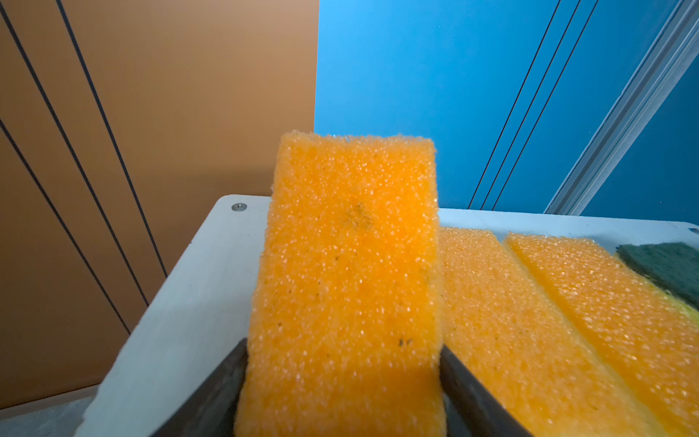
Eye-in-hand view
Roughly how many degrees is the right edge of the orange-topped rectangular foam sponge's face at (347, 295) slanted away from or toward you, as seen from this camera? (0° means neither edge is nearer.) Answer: 4° away from me
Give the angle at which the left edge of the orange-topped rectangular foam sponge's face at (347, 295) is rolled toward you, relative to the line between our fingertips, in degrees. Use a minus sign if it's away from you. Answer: 2
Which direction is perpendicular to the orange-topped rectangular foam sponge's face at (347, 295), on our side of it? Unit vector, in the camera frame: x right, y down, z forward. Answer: (0.08, -0.29, -0.95)
